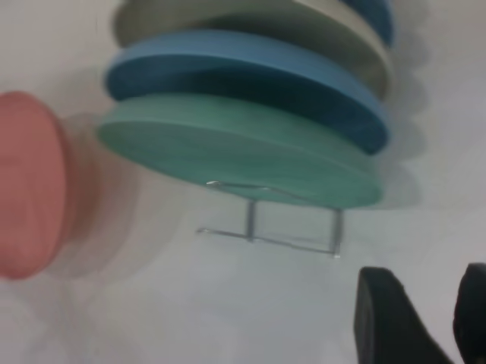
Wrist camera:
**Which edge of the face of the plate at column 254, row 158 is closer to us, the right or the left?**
right

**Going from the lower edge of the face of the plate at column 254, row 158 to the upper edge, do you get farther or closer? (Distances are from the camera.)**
closer

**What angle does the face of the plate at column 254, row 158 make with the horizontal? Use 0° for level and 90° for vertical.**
83 degrees

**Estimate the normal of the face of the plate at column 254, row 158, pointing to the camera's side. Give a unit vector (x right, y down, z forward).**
[-0.22, 0.96, -0.20]

